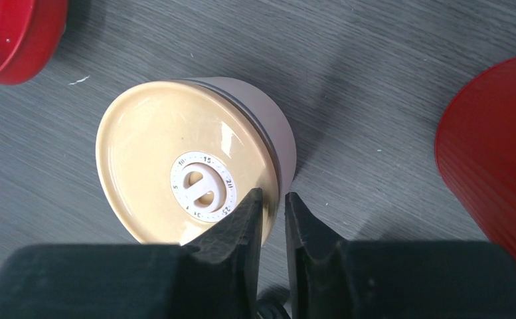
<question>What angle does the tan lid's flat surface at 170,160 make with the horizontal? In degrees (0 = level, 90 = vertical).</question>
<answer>0°</answer>
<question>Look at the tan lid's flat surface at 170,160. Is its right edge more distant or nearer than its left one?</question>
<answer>nearer</answer>
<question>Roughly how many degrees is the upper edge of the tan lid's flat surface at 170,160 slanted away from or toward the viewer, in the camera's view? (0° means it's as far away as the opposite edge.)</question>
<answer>toward by 21°</answer>
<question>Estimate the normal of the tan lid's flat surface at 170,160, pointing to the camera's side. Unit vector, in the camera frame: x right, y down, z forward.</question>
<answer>[-0.31, 0.30, -0.90]</answer>
